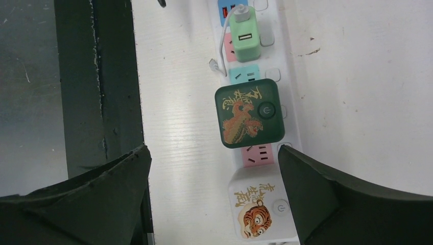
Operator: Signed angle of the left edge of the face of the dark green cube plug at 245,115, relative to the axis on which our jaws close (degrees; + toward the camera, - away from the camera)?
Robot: -8
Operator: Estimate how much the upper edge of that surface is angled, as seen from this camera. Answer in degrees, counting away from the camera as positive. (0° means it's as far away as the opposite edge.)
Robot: 4
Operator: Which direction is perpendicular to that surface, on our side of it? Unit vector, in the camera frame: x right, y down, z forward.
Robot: x=-0.15, y=-0.03, z=-0.99
